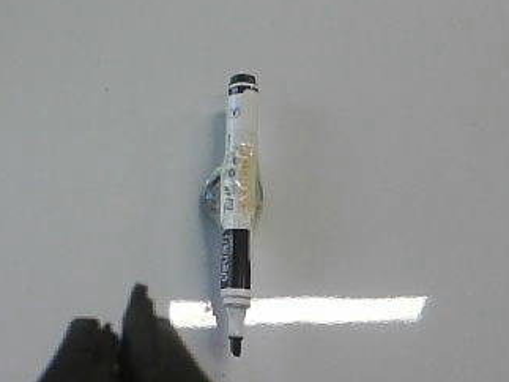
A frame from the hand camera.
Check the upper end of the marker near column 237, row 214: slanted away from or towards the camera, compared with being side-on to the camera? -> Away.
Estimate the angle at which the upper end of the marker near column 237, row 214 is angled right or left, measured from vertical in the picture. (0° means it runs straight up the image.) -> Right by 2 deg.
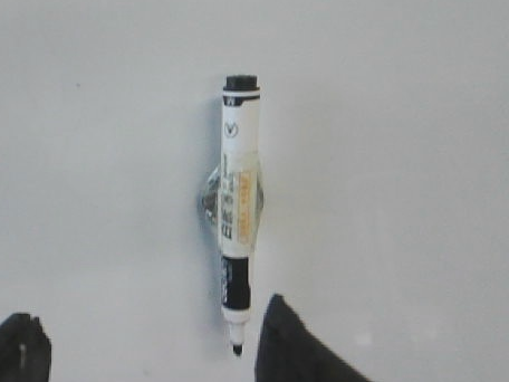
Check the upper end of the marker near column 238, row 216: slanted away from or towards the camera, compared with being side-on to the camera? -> Towards.
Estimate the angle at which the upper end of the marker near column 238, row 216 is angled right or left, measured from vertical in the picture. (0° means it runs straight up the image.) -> Right by 2 deg.
